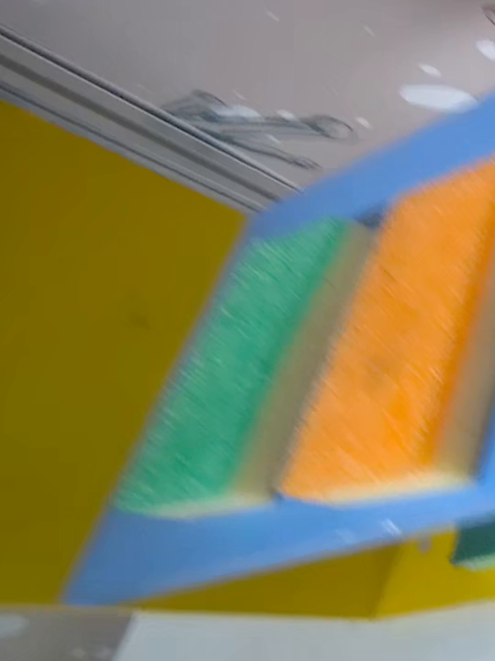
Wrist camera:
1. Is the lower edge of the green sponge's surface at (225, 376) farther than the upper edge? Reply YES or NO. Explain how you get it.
Normal (right, down, forward): x=-0.86, y=-0.41, z=-0.31
Result: NO
